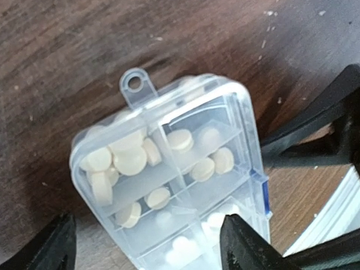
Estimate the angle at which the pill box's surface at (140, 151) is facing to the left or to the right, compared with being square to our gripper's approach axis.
22 degrees right
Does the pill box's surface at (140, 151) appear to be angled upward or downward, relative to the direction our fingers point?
up
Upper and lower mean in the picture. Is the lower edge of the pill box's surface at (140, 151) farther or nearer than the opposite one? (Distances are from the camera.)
farther
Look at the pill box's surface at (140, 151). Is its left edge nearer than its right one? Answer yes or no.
yes
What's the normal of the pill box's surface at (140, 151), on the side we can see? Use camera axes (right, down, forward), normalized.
(0.48, 0.27, -0.84)
